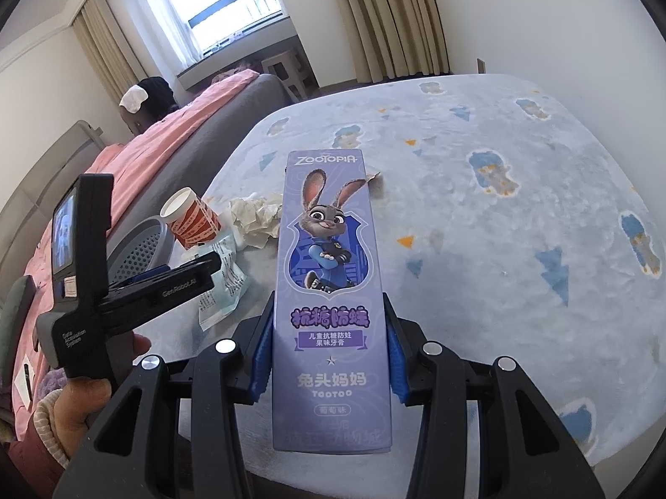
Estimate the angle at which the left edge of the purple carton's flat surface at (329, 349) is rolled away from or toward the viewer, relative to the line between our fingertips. 2 deg away from the viewer
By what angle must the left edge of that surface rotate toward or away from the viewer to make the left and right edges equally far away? Turn it 2 deg toward the viewer
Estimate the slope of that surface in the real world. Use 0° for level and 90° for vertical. 18 deg
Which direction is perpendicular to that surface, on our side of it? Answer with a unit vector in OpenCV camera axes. x=-0.02, y=-0.50, z=-0.87
